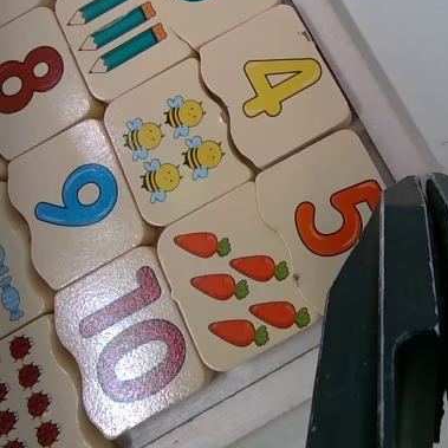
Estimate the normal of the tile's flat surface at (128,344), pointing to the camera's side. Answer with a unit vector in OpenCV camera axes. x=-0.38, y=-0.07, z=-0.92
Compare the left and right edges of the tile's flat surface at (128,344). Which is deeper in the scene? Left
